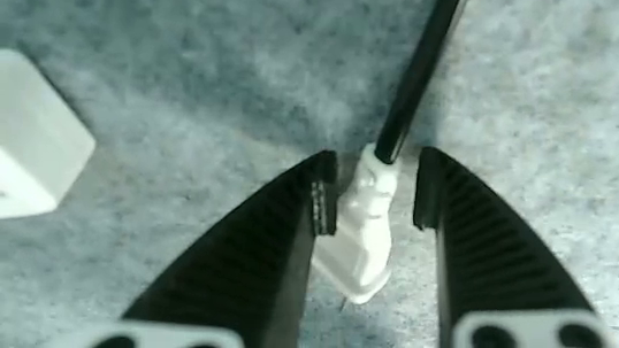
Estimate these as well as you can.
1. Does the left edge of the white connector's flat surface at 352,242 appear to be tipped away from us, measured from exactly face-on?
Yes
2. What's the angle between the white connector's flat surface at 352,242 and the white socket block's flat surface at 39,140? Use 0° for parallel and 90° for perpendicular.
76 deg
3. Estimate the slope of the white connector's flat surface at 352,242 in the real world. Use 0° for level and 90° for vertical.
21 deg
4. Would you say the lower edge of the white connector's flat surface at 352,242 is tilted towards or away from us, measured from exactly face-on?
Away from us
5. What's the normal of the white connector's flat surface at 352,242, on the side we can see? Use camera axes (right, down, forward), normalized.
[-0.38, 0.58, -0.72]
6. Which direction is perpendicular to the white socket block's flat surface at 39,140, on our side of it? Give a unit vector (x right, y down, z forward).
[0.95, -0.13, -0.27]
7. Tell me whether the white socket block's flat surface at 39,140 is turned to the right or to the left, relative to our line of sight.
To the right
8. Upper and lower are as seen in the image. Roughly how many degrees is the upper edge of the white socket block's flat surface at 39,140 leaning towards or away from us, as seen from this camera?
11 deg away from us
